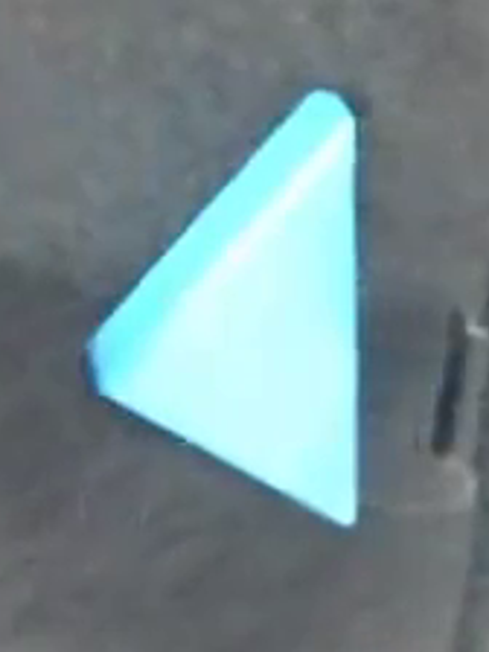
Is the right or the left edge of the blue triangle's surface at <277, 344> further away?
the right edge
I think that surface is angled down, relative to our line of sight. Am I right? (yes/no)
yes
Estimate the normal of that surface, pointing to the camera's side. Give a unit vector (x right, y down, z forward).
x=0.34, y=0.50, z=-0.80
